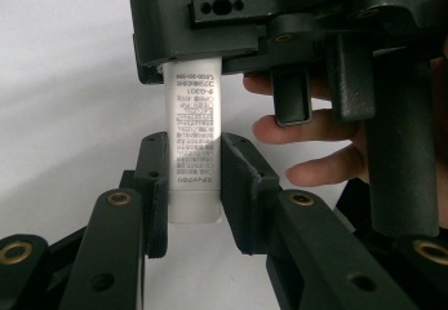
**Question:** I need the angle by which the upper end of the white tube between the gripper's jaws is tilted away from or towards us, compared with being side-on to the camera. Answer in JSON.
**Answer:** {"direction": "towards", "degrees": 3}

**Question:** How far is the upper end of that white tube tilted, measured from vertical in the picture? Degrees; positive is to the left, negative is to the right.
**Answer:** 2

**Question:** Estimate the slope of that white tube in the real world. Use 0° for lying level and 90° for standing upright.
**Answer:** 27 degrees

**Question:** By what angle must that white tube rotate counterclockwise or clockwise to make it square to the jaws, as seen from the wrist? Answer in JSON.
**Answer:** {"turn": "CW", "degrees": 3}

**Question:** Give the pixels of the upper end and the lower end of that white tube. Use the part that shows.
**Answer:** (190, 58) and (197, 222)

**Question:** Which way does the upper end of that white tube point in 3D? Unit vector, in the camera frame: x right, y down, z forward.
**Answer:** (-0.03, -0.99, -0.10)

